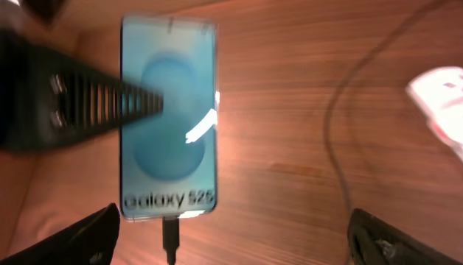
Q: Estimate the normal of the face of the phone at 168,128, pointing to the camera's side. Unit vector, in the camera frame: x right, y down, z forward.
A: (0.27, -0.05, -0.96)
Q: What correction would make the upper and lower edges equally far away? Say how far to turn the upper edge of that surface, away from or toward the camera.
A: turn it 4° toward the camera
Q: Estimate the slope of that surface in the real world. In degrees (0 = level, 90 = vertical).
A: 42°
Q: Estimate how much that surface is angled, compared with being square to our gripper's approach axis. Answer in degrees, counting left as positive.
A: -18
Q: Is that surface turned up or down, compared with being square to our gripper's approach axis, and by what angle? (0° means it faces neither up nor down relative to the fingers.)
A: 28° up
